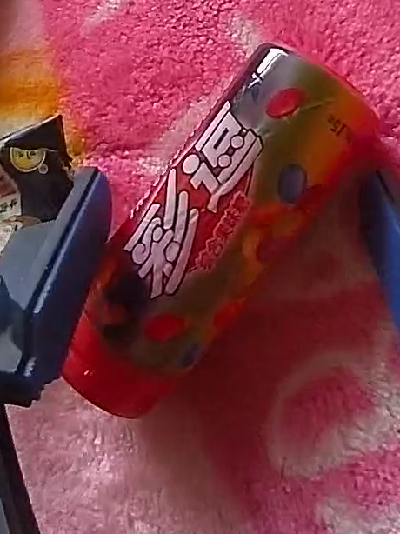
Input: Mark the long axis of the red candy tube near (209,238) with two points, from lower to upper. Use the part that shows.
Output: (82,397) and (331,71)
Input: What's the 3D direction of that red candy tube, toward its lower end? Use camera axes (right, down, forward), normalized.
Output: [-0.59, 0.78, 0.18]
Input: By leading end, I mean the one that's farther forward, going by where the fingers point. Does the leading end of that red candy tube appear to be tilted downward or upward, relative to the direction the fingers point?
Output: Upward
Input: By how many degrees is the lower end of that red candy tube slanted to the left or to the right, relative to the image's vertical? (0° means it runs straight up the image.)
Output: 37 deg to the left
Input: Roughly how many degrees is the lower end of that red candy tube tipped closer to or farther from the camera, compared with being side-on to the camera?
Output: 9 deg farther from the camera
